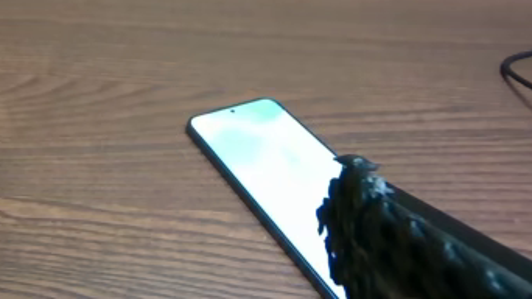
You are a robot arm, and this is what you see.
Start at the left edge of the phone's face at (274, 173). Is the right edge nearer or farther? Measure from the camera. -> Farther
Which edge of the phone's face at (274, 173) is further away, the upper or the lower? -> Upper
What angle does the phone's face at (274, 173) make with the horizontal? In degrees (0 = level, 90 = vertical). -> 2°
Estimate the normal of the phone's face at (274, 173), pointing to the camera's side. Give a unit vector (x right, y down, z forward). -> [0.24, -0.70, -0.68]
